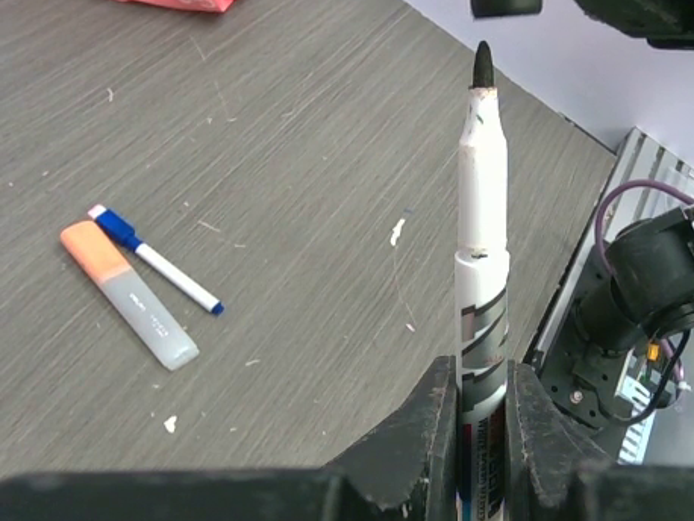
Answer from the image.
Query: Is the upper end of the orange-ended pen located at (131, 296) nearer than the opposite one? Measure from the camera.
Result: no
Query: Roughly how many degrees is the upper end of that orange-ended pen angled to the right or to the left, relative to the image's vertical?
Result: to the left by 40 degrees
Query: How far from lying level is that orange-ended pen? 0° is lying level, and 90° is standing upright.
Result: 4 degrees
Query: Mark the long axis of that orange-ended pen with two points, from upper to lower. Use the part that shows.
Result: (71, 225) and (185, 362)
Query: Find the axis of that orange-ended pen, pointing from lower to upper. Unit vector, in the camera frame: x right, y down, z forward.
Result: [-0.63, -0.75, 0.21]
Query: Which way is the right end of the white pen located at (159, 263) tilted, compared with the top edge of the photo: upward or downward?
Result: downward
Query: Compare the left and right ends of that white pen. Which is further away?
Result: the left end
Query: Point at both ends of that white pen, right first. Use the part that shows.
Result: (220, 312) and (92, 209)
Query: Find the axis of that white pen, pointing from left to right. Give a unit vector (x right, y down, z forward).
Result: [0.76, 0.64, -0.13]
